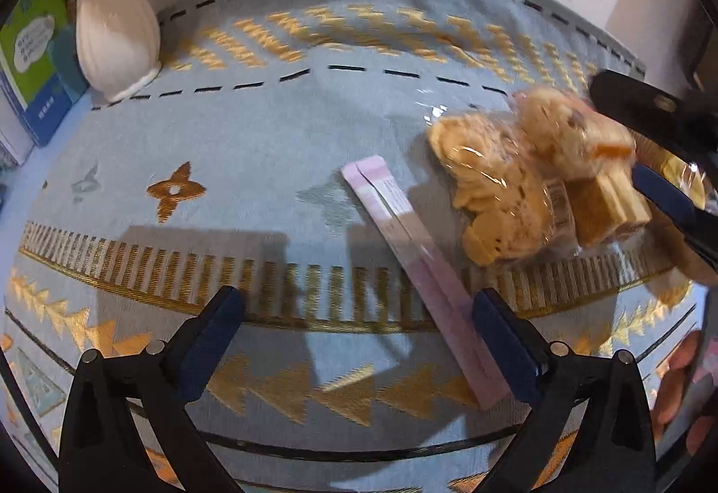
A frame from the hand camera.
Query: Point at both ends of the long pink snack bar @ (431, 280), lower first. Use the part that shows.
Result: (498, 403) and (358, 156)
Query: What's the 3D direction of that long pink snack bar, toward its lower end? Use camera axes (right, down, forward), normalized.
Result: (0.44, 0.85, -0.29)
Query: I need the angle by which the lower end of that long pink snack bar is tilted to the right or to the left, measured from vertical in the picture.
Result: 29 deg right
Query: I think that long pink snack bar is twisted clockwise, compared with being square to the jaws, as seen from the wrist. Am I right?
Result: Nope
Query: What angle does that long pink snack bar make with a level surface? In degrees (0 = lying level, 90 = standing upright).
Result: 1 deg
